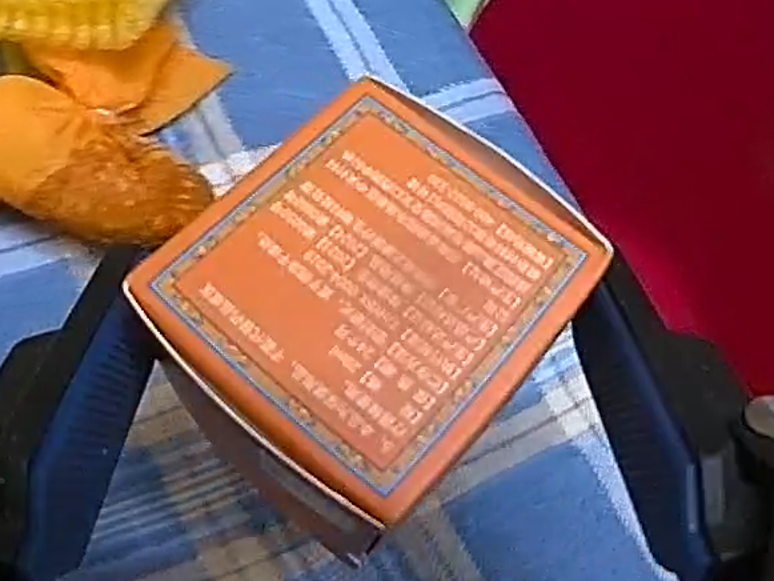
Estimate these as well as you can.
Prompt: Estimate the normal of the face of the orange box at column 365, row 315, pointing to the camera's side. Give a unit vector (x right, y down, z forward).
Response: x=0.08, y=-0.41, z=-0.91

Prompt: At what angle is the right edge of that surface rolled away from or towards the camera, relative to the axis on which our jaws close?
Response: away by 3°

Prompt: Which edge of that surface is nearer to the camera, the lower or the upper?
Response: lower

